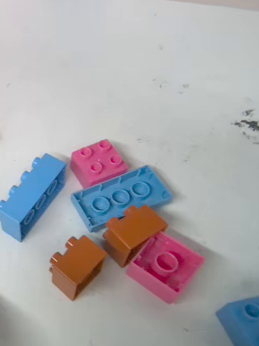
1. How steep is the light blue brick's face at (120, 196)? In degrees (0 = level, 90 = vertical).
1 degree
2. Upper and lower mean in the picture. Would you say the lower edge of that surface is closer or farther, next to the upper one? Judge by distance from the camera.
Closer
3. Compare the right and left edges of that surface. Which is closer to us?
Left
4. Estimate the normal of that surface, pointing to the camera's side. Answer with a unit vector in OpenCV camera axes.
x=0.16, y=-0.59, z=-0.79
